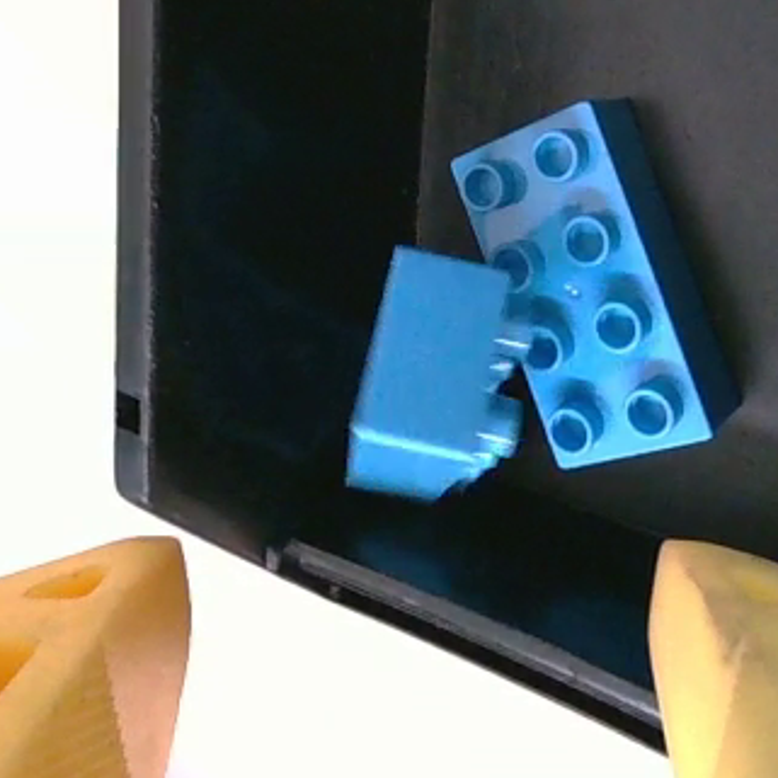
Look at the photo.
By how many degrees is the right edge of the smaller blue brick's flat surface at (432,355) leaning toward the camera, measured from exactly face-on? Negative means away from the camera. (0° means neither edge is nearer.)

1

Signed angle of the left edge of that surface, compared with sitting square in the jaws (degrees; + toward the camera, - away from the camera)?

-2

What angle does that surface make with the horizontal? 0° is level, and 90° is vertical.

34 deg

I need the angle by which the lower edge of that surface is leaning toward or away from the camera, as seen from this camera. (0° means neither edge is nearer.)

6 deg away from the camera

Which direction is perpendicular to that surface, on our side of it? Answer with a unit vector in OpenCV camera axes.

(-0.06, 0.14, -0.99)

